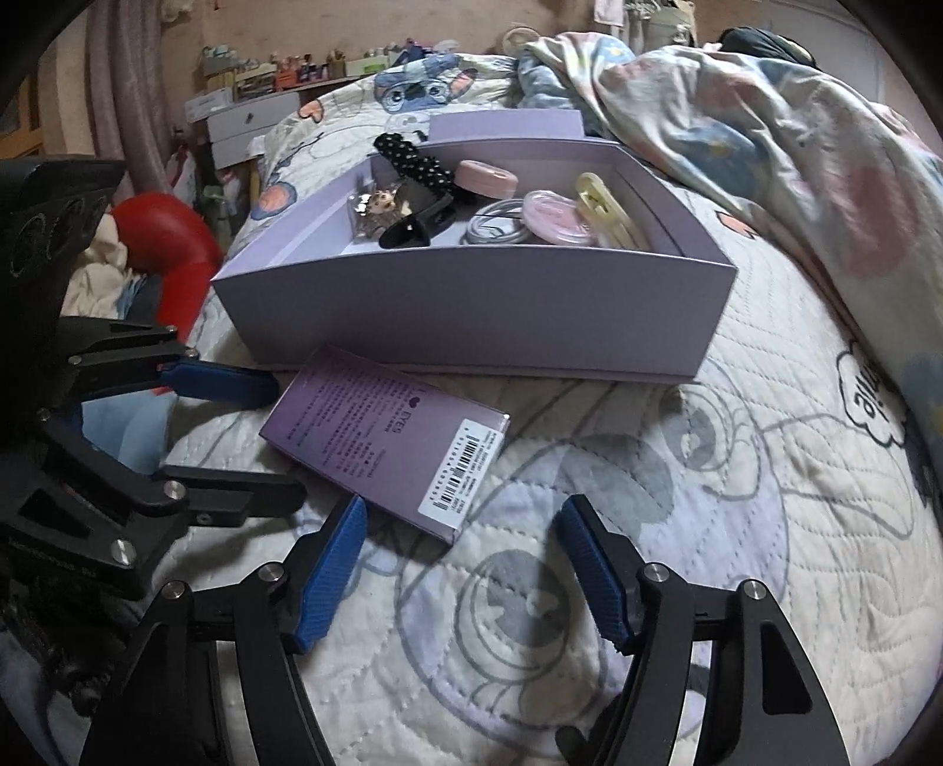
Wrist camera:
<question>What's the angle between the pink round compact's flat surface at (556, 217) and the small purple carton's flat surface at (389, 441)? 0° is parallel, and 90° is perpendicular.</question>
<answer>10 deg</answer>
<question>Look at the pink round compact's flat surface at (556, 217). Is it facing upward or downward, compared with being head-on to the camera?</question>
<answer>upward</answer>
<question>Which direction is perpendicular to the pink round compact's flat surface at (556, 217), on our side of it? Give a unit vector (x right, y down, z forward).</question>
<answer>x=0.06, y=-0.42, z=-0.90</answer>
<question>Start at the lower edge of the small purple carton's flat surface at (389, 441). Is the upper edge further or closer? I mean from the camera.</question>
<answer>further</answer>
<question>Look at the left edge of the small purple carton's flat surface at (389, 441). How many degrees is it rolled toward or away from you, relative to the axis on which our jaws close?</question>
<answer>4 deg away from me</answer>
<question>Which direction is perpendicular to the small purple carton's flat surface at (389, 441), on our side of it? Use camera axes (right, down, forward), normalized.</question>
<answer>x=-0.05, y=-0.54, z=-0.84</answer>
